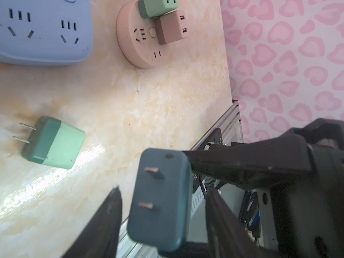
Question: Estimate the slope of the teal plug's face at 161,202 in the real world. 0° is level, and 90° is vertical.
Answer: 68°

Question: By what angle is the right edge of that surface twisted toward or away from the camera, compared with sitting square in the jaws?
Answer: Toward by 13°

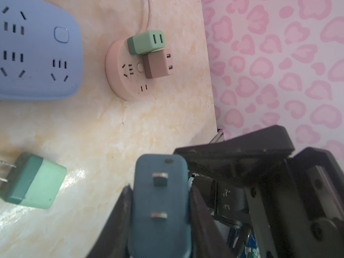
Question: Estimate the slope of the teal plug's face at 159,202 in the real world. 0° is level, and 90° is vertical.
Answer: 60°

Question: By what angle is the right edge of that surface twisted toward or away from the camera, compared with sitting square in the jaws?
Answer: Toward by 1°

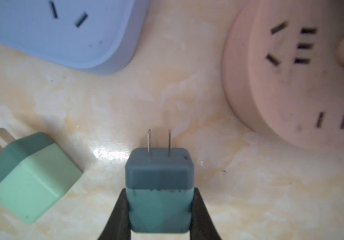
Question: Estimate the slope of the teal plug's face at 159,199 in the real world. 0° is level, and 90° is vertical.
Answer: 1°

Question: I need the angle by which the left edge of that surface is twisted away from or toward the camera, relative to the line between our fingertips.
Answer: Away by 2°

